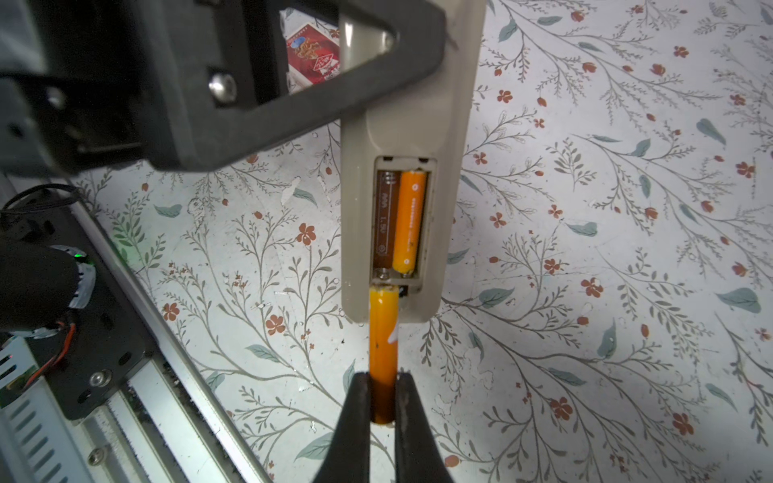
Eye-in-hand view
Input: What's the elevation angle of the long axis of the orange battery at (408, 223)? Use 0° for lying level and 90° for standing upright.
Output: 40 deg
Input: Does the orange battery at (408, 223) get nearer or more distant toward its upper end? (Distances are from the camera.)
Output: Nearer
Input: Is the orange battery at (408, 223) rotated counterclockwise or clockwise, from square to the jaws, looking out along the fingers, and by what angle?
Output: Clockwise by 4 deg
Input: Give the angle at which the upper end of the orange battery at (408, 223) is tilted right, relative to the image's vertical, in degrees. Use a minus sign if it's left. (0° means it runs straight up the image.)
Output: 6
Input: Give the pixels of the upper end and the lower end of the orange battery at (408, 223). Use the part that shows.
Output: (414, 170) and (403, 274)
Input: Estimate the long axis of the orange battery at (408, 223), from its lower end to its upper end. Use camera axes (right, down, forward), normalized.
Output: (0.08, -0.92, -0.39)
